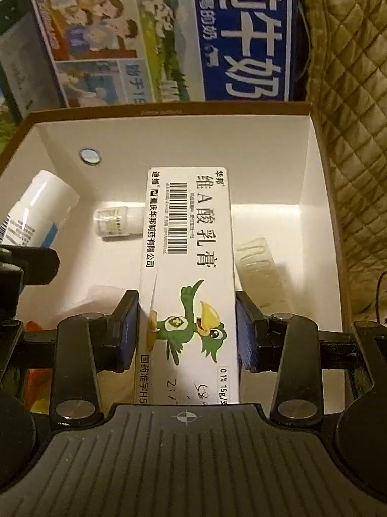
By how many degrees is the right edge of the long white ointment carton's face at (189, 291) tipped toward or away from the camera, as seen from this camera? Toward by 2 degrees
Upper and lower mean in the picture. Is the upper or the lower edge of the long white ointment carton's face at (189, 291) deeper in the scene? Upper
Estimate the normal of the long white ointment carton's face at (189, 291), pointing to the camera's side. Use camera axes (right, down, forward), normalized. [-0.03, -0.45, -0.89]
